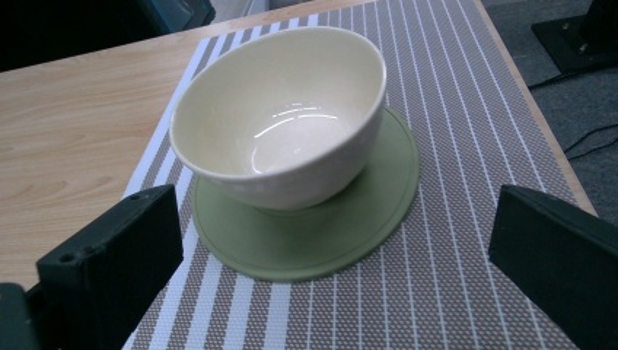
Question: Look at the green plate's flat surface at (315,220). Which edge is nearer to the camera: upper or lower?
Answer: the lower edge

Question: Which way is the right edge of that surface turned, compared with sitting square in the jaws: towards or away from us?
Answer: towards us

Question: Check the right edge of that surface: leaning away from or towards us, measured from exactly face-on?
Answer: towards us

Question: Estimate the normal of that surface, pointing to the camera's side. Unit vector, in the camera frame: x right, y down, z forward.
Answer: [-0.24, -0.59, -0.77]

